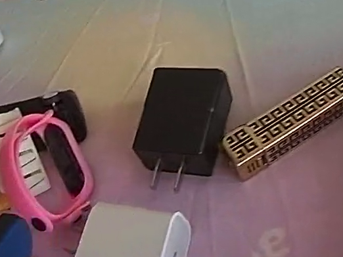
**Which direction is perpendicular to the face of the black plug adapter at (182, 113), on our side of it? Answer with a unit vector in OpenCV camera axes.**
[-0.29, -0.50, -0.82]

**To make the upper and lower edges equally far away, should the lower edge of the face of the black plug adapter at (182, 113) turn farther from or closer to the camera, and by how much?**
turn it 33 deg farther from the camera

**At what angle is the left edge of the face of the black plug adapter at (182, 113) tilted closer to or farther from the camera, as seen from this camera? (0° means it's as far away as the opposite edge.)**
19 deg farther

